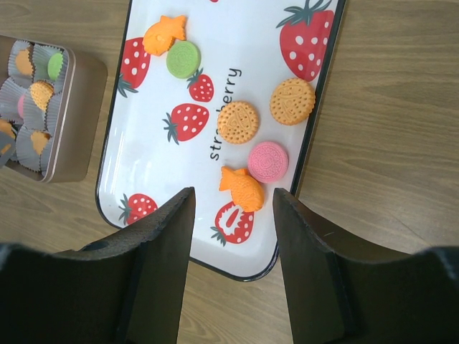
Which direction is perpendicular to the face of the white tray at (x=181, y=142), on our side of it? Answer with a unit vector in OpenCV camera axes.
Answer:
x=-0.40, y=0.01, z=-0.92
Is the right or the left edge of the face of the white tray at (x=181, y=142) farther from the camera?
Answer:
left
